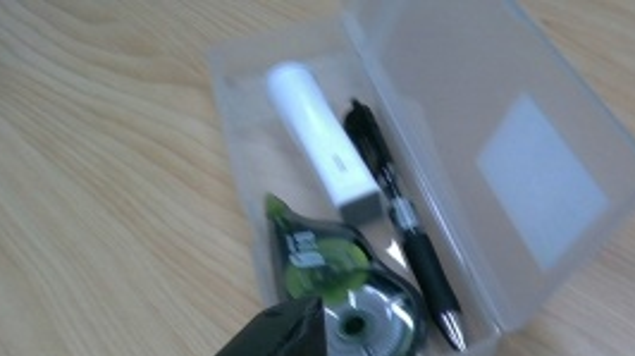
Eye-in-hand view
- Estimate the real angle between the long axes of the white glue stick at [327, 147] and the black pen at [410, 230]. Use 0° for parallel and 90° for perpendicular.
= 10°
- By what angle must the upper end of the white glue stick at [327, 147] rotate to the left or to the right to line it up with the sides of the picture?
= turn it 32° to the right
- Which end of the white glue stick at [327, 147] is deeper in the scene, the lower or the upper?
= the upper end
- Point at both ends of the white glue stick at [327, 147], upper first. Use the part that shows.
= [276, 66] and [372, 219]
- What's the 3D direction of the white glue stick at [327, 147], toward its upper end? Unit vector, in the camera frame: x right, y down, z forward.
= [-0.36, -0.63, 0.69]
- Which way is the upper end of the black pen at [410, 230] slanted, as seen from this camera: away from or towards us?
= away from us
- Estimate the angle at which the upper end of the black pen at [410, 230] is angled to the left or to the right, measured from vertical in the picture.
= 24° to the left
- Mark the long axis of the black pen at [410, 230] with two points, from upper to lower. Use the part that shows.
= [353, 102] and [463, 350]
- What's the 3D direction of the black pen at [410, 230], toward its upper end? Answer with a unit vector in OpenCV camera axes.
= [-0.20, -0.64, 0.74]
